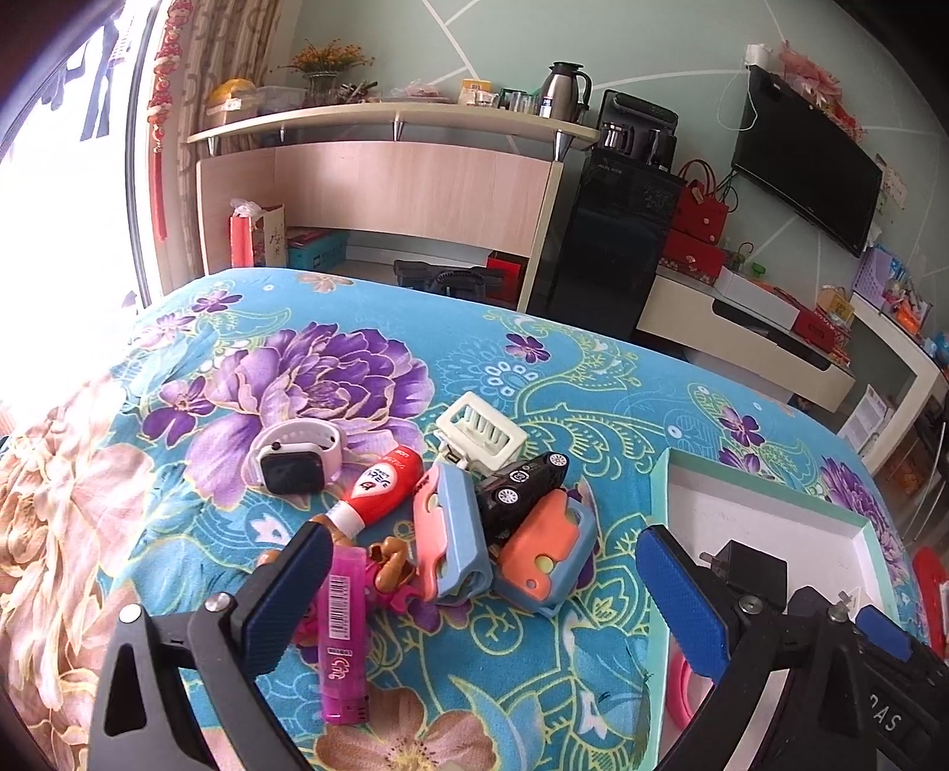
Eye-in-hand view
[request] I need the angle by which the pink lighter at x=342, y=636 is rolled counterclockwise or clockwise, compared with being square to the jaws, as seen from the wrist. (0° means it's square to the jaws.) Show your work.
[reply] Ends: upper x=343, y=545; lower x=348, y=725
Axis, lower to upper (right, down, forward): (0.01, -0.90, 0.44)
Fingers: (0.01, -0.18, 0.98)
Result: 0°
